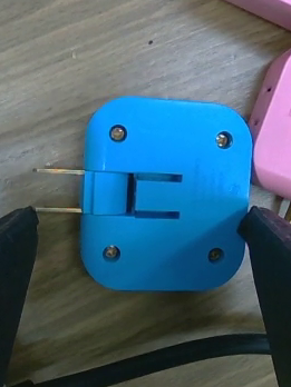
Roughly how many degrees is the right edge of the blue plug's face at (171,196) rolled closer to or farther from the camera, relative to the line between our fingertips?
farther by 6 degrees
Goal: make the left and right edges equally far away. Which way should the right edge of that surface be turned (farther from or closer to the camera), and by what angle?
turn it closer to the camera by 8 degrees
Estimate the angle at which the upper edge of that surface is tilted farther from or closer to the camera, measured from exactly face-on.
closer by 8 degrees
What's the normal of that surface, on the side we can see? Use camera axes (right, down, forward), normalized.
(0.08, 0.13, -0.99)
